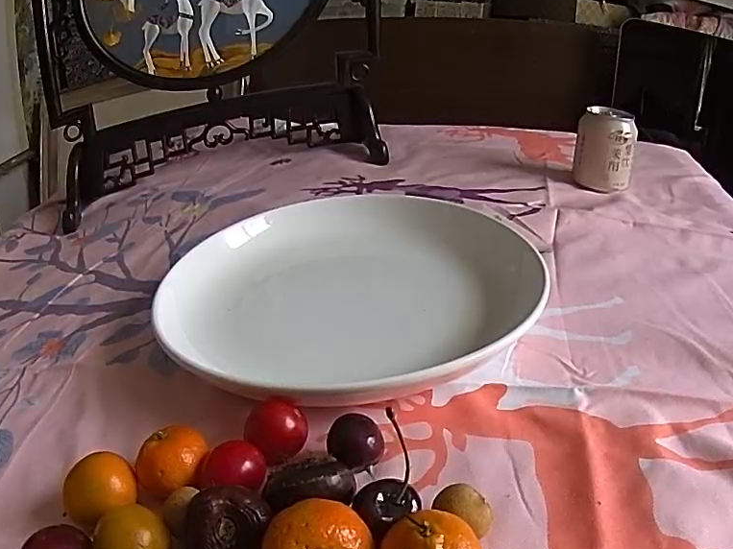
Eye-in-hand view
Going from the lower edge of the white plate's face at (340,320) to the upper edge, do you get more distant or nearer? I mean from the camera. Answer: More distant
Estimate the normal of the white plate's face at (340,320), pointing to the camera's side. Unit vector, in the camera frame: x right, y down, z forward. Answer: [-0.04, -0.87, -0.49]
